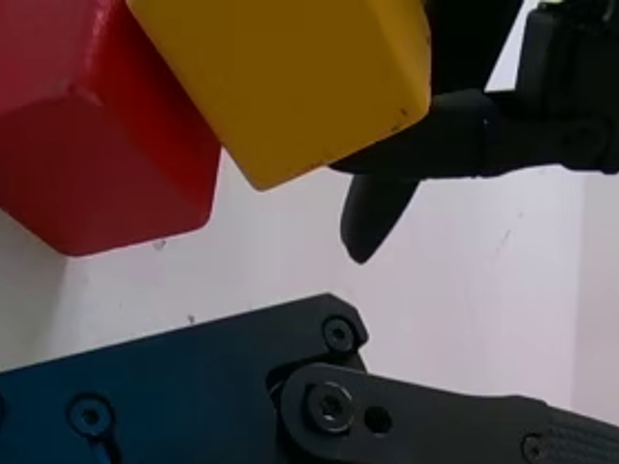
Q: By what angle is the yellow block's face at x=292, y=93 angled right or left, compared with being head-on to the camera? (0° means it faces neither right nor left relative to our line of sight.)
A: left by 6°
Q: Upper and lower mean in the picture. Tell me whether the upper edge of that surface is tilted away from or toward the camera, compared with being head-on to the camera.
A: toward
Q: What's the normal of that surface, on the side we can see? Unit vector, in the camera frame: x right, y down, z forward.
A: (-0.08, 0.57, -0.82)
